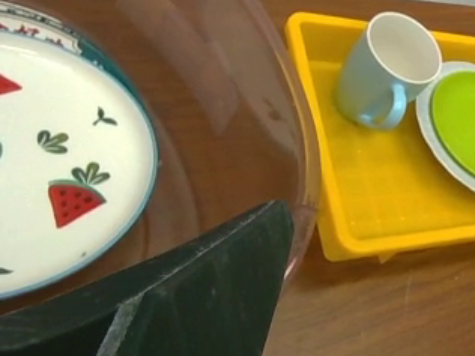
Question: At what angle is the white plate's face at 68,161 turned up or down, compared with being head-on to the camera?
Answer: up by 32°

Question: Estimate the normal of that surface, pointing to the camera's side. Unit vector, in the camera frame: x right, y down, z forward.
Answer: (0.24, -0.50, -0.83)

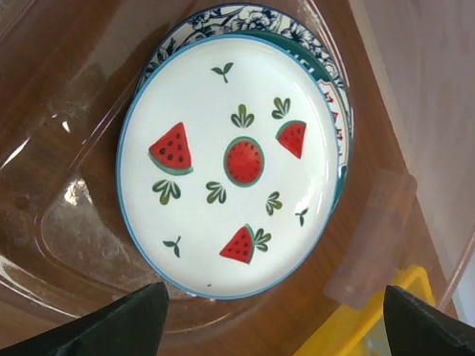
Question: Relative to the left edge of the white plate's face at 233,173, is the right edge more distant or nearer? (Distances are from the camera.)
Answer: more distant

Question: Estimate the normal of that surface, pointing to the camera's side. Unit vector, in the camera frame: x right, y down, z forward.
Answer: (0.55, 0.11, -0.83)

